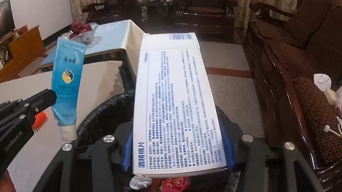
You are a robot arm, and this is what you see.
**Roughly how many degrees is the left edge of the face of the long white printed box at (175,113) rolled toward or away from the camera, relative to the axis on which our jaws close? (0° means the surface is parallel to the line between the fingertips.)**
0 deg

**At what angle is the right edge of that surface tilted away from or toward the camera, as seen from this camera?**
1 deg toward

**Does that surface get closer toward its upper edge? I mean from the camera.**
no

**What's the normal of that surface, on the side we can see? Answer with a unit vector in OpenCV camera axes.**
[-0.04, -0.52, -0.85]

